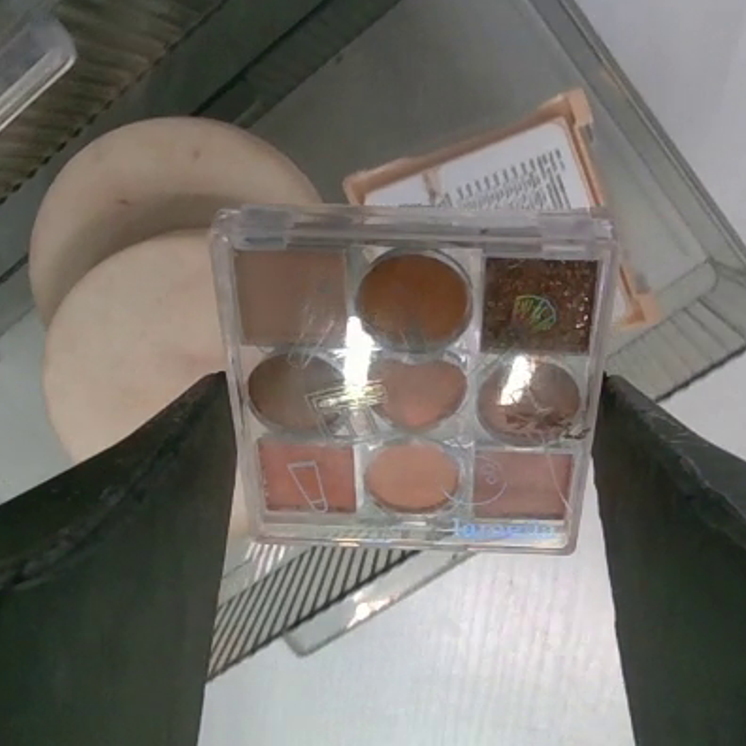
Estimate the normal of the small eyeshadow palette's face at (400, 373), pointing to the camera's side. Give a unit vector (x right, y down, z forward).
[-0.08, 0.48, -0.88]
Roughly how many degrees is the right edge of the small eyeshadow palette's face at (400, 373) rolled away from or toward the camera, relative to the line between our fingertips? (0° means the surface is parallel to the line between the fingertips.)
toward by 1°
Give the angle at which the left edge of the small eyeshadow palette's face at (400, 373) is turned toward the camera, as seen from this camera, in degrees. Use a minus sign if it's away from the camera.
-3
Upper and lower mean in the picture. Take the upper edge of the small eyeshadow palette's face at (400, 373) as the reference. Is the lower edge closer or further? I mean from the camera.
further
